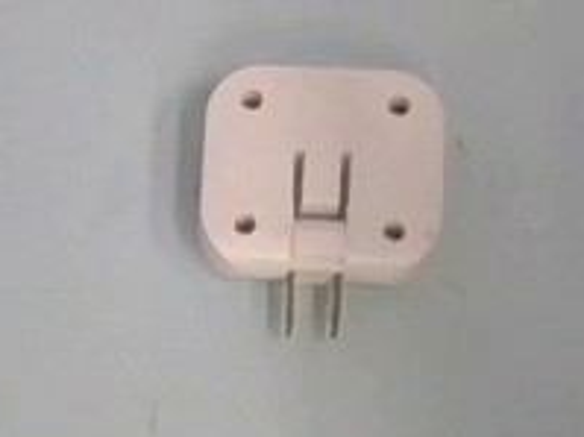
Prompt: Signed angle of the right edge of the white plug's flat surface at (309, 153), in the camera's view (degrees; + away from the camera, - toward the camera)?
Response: 7

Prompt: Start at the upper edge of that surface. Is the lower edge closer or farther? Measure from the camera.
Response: closer

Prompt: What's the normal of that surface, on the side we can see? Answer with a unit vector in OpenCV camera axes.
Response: (0.09, -0.43, -0.90)

